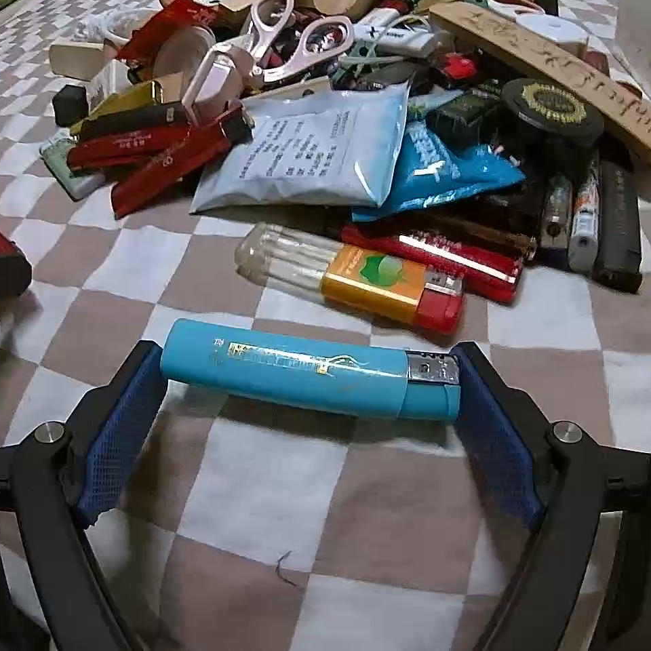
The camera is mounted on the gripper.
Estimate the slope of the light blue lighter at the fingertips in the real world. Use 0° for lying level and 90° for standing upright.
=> 5 degrees.
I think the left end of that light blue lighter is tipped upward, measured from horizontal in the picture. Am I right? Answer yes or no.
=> Yes.
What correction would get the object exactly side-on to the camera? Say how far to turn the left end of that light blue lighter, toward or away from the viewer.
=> Turn it 8 degrees toward the viewer.
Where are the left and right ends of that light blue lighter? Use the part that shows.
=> (163, 345) and (461, 393)
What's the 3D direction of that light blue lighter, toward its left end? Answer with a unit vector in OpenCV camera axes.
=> x=-0.98, y=-0.14, z=0.10
